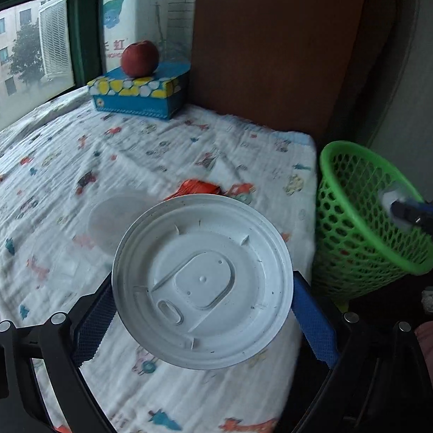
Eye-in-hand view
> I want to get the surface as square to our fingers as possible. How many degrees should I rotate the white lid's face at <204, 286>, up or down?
Turn it down by 44°.
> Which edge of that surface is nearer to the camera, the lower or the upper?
The lower edge.
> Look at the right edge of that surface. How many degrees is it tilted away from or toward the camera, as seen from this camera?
Toward the camera by 3°.
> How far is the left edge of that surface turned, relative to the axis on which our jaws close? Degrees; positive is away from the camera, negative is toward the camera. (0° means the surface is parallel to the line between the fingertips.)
4
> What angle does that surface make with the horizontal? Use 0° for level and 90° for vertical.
11°.
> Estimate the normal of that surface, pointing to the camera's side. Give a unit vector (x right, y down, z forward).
(0.00, -0.47, -0.88)
